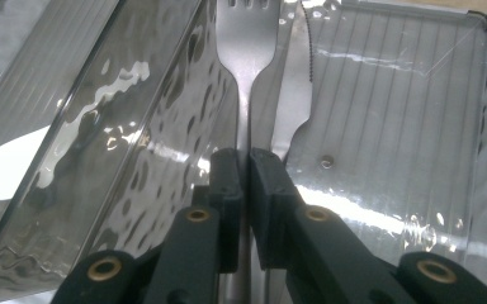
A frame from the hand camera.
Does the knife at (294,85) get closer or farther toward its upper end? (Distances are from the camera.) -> Farther
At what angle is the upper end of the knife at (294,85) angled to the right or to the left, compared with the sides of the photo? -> To the right by 8 deg
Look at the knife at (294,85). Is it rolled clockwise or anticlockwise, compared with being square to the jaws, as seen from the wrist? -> Clockwise
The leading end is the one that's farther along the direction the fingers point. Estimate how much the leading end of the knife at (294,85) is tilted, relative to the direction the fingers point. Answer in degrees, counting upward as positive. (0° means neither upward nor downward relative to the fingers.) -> 56
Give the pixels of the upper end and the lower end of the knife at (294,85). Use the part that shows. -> (305,2) and (283,159)
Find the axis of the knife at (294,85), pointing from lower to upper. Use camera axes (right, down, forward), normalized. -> [0.17, -0.94, 0.31]
